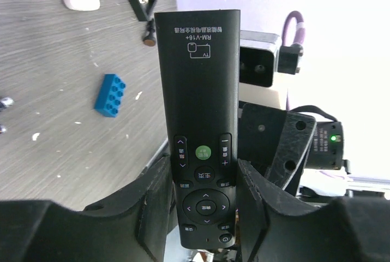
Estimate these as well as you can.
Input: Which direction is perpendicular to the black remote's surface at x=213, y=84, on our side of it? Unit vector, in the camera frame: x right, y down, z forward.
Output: (-0.04, 0.45, -0.89)
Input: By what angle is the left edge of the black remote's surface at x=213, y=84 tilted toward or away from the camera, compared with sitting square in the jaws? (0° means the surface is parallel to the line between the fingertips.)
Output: 0°
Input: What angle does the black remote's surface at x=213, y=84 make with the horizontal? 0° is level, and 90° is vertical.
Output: 75°
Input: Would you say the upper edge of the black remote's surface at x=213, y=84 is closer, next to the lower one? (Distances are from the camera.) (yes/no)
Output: yes
